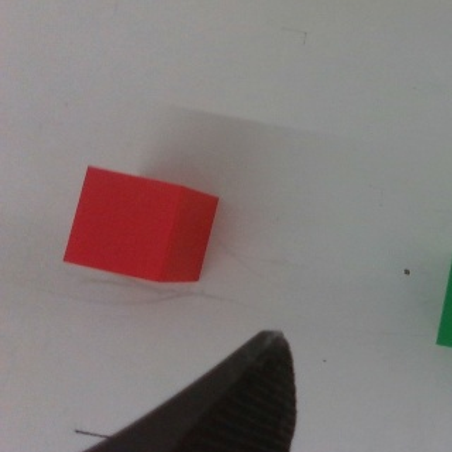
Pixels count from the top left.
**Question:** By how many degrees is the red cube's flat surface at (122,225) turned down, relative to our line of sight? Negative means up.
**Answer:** 2

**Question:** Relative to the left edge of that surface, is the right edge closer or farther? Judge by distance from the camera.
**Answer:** closer

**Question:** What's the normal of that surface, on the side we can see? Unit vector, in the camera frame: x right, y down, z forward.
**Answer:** x=-0.19, y=0.04, z=-0.98

